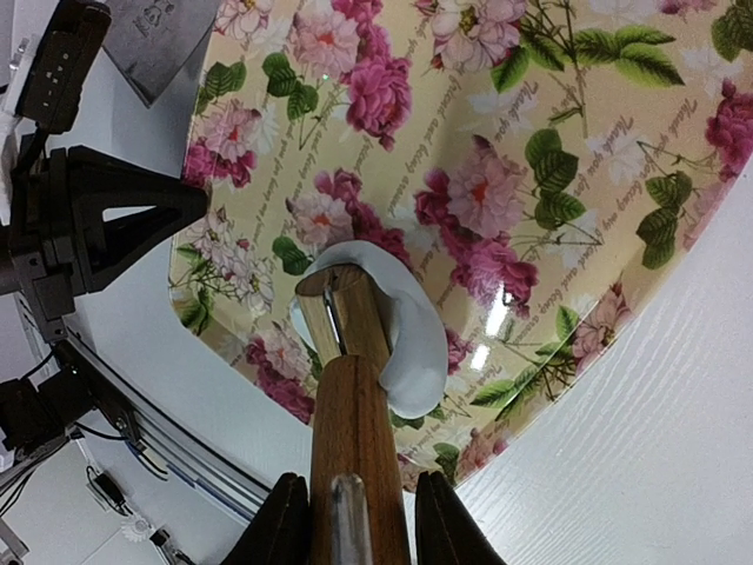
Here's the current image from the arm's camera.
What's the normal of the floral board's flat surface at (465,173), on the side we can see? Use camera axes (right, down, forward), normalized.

(-0.41, 0.41, -0.82)

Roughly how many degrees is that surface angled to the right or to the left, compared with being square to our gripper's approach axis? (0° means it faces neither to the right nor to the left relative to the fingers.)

25° left

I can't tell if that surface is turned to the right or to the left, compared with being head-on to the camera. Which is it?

Left

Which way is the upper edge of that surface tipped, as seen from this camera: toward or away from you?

Toward

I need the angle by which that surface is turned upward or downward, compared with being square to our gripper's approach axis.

1° down

